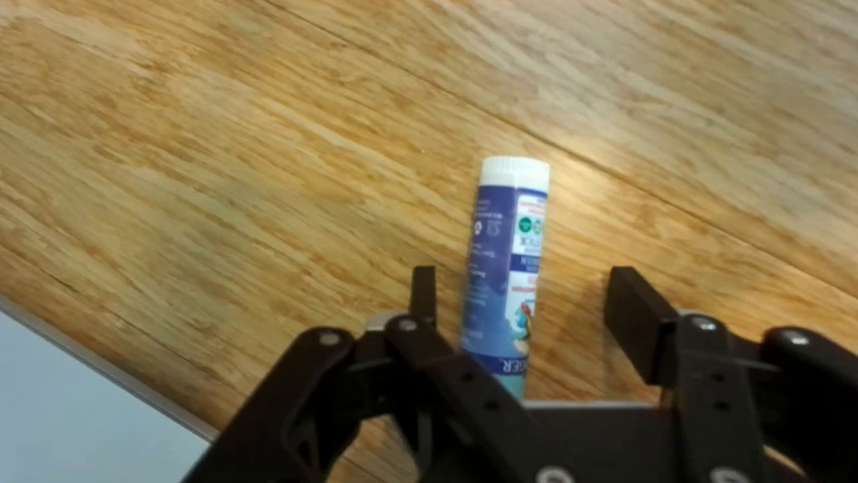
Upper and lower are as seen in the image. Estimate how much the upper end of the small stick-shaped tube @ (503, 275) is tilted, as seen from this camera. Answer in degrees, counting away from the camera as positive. -7
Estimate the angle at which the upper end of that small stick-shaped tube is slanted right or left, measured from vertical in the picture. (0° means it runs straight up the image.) right by 6 deg
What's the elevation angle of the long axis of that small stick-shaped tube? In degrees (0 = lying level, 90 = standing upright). 3 deg
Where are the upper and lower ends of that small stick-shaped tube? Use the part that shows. (515, 156) and (490, 395)
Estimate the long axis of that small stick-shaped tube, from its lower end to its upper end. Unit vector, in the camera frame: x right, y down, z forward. x=0.10, y=-0.99, z=-0.06
